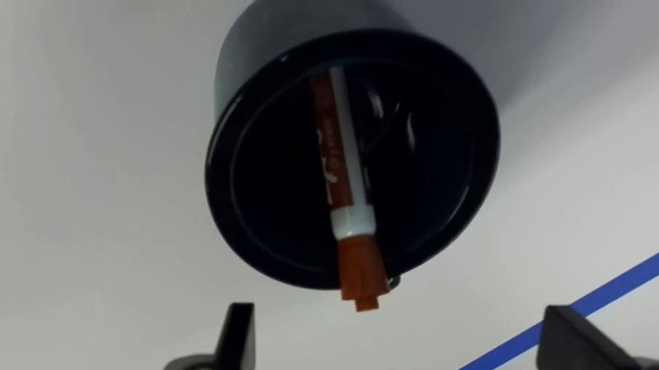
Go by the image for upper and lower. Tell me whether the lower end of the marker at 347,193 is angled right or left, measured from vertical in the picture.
right
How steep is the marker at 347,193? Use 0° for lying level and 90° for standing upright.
47°
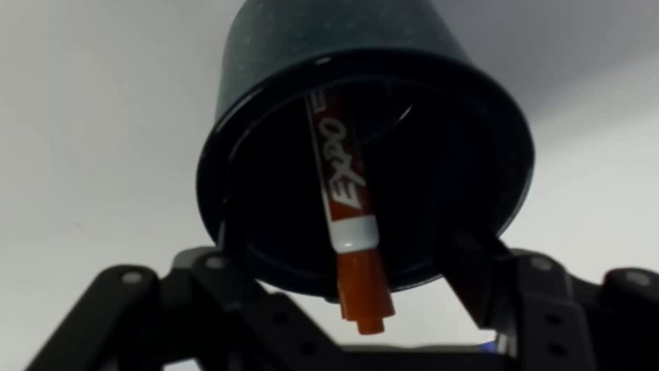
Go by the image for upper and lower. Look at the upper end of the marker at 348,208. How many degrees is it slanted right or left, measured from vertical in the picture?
left by 10°
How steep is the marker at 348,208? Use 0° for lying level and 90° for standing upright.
58°
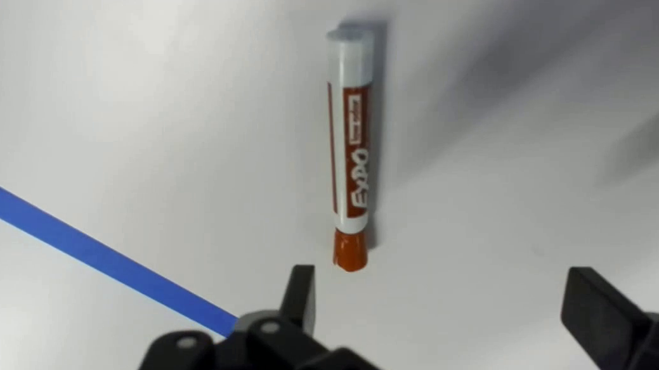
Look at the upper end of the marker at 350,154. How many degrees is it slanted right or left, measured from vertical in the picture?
0°
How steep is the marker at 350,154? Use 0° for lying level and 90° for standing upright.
1°
